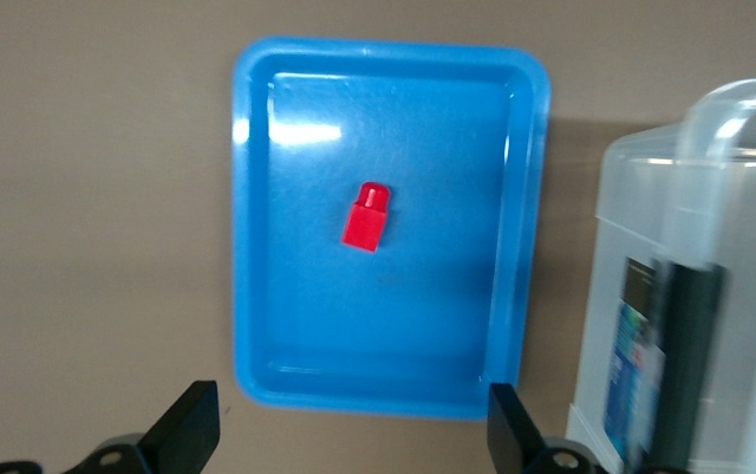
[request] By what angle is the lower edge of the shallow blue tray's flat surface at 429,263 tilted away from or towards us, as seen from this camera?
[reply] 14° away
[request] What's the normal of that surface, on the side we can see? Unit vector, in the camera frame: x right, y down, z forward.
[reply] [-0.02, 0.18, -0.98]
